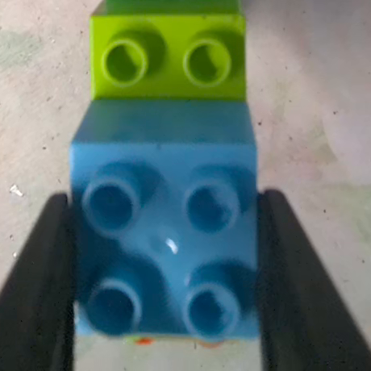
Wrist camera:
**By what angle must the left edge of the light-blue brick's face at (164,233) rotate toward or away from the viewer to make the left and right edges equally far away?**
Turn it toward the viewer by 3 deg.

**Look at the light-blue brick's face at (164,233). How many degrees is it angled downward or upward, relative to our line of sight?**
Downward by 25 deg.

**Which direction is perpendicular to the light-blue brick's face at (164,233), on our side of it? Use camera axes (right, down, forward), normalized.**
(-0.01, 0.36, -0.93)

